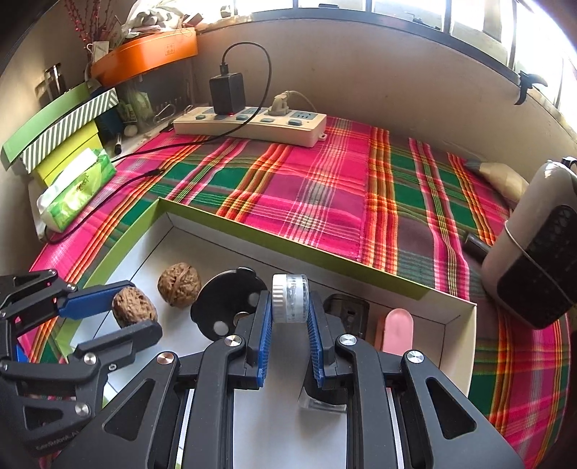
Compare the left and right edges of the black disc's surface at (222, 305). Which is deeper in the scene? right
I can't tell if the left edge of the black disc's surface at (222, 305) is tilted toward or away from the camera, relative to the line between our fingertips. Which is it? toward
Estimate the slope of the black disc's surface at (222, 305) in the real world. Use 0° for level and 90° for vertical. 50°
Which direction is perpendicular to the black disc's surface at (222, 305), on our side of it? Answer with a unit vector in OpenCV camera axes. [0.45, 0.06, -0.89]
